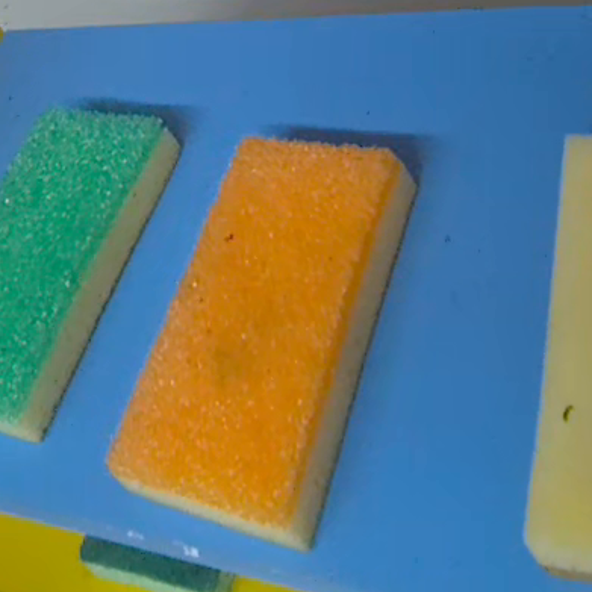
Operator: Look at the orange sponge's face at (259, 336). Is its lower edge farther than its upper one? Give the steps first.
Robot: Normal (right, down, forward): [-0.40, -0.48, -0.78]
Result: No
